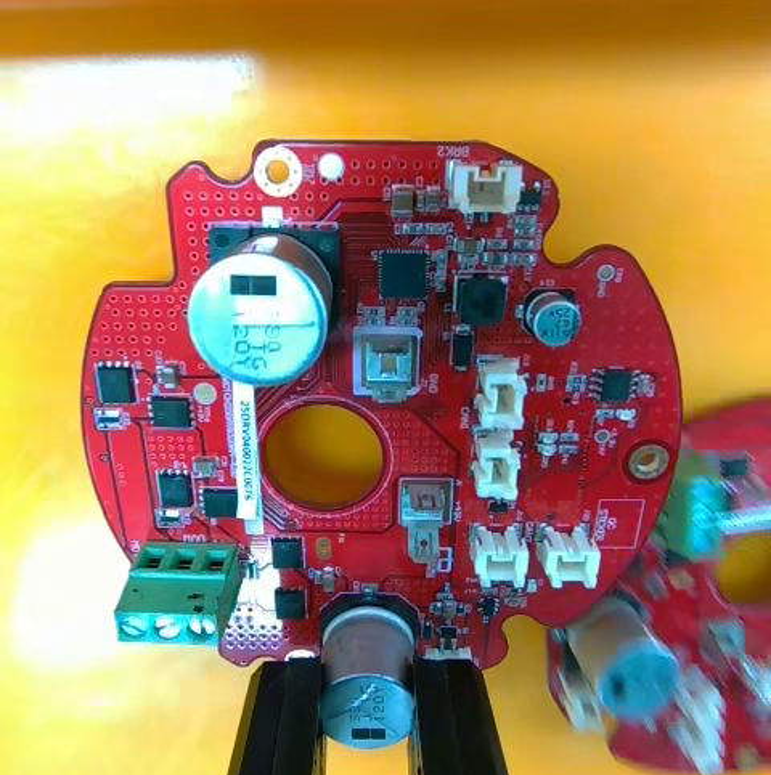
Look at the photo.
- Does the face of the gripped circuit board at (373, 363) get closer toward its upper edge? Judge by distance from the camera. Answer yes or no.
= yes
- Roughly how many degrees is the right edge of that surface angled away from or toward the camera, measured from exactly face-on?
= away from the camera by 1°
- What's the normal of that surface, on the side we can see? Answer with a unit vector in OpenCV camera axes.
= (0.04, 0.36, -0.93)
